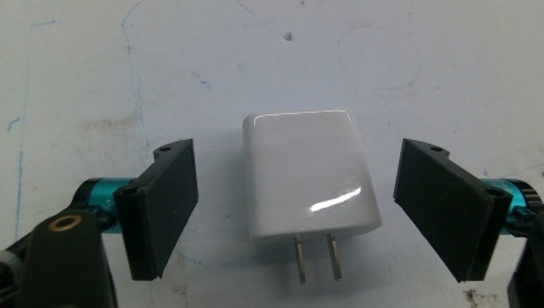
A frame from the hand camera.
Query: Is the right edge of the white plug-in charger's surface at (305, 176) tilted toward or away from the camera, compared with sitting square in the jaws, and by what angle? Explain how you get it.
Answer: Normal (right, down, forward): x=0.01, y=-0.42, z=-0.91
Line between the fingertips: x=1.00, y=0.00, z=0.00
Result: 1° away
